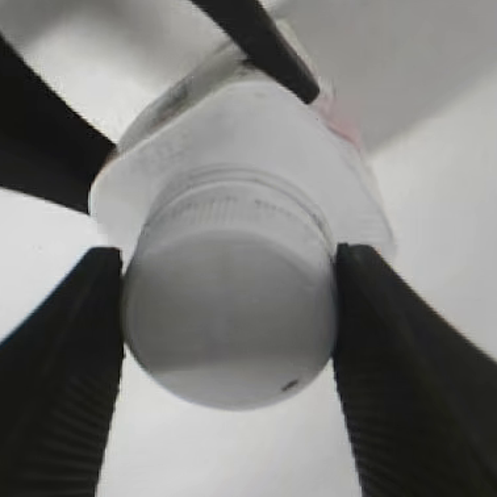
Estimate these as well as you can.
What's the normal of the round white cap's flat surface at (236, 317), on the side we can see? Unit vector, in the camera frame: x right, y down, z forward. [-0.06, 0.25, -0.97]
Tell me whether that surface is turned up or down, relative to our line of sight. Down.
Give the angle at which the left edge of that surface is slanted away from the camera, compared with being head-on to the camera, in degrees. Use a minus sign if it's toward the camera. 5
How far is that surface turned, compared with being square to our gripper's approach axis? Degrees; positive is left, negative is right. 7
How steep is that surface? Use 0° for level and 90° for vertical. 9°.
